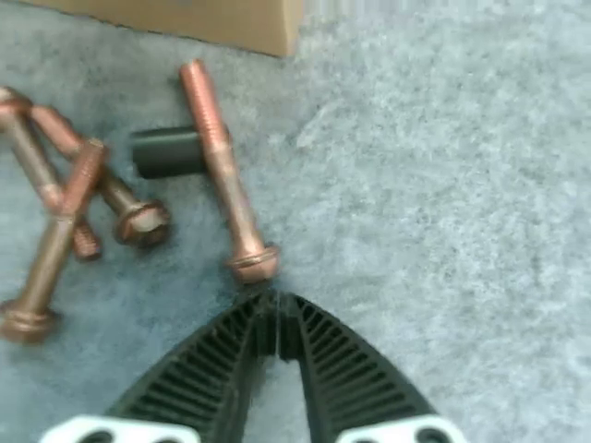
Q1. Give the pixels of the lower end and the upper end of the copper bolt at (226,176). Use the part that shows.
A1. (258,281) and (190,61)

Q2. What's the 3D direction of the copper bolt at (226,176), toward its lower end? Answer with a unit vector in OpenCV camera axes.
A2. (0.30, 0.95, -0.04)

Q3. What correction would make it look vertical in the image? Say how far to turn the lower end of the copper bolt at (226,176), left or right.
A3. turn it 17° left

